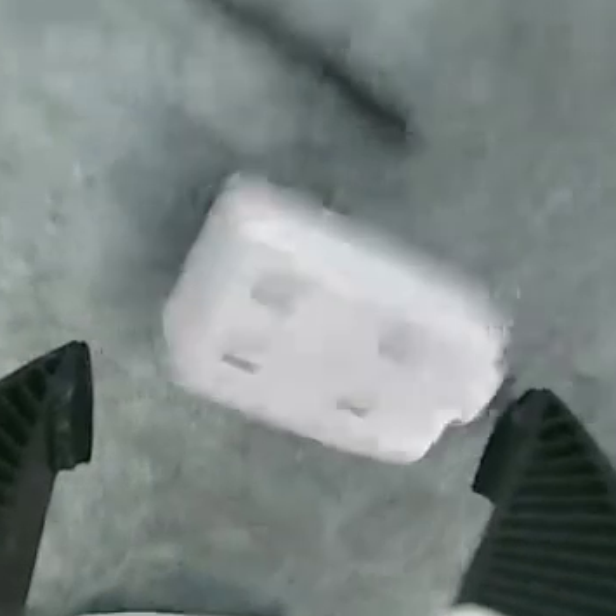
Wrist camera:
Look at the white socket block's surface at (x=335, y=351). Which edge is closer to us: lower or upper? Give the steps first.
Normal (right, down, forward): [0.25, 0.40, -0.88]
Result: the upper edge
